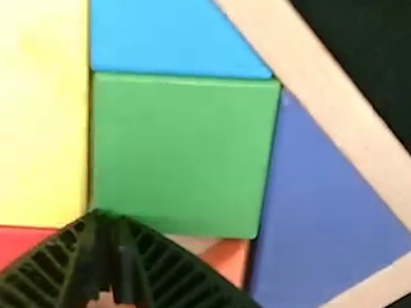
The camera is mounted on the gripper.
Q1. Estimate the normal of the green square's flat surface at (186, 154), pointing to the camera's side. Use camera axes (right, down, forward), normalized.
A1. x=0.09, y=0.45, z=-0.89

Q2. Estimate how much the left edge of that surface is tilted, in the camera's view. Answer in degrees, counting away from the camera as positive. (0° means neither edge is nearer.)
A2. -4

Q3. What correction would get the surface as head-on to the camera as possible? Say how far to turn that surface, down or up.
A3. turn it 27 degrees up

